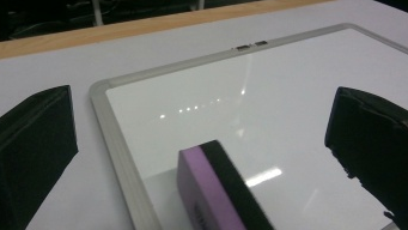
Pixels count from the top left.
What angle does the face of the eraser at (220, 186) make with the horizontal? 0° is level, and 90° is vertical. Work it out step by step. Normal (right, down, forward): x=0.05, y=-0.73, z=-0.68
Up: x=0.08, y=-0.72, z=-0.69
Result: 2°.
